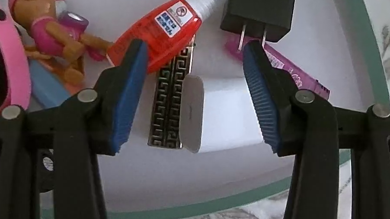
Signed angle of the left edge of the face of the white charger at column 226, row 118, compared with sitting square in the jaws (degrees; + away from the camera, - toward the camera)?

-25

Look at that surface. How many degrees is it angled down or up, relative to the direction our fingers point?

29 degrees up

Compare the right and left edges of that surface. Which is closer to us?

the left edge

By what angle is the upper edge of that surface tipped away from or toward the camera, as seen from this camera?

16 degrees toward the camera

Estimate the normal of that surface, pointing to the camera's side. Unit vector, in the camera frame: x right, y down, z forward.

(0.44, 0.22, -0.87)

